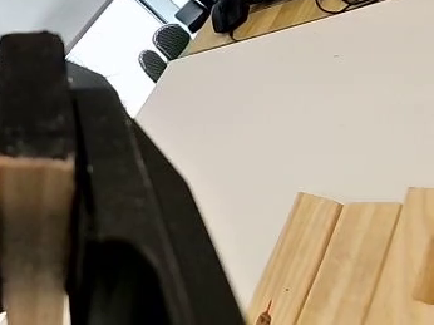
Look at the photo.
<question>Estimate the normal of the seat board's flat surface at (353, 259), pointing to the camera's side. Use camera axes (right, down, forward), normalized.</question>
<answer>x=-0.68, y=-0.54, z=-0.50</answer>
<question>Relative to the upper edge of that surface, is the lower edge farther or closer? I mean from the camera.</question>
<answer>Closer.</answer>
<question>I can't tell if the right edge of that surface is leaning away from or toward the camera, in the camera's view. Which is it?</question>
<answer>Toward.</answer>
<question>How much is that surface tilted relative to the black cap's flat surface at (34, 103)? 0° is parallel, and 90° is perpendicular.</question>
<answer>60 degrees.</answer>
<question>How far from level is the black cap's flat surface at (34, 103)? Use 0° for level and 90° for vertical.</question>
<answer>54 degrees.</answer>
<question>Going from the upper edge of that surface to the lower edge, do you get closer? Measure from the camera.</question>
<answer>Yes.</answer>
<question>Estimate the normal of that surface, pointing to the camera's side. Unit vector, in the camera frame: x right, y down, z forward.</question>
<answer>x=0.28, y=-0.60, z=-0.74</answer>
